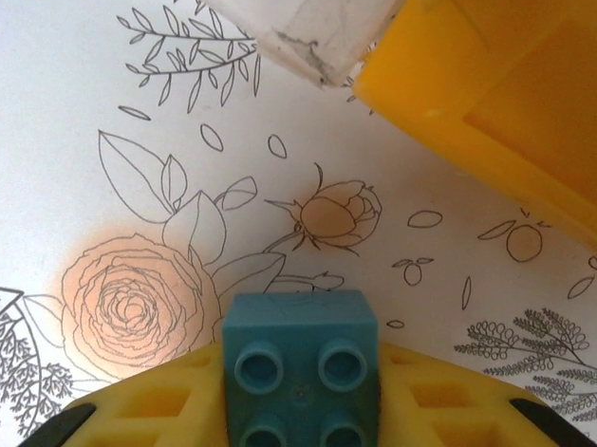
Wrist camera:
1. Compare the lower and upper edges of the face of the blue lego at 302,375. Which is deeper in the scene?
lower
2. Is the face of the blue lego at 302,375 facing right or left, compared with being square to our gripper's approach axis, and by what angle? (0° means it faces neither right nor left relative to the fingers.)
0°
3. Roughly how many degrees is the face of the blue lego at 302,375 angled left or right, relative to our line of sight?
right by 2°
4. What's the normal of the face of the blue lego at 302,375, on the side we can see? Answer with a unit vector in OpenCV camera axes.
(0.01, 0.10, -0.99)
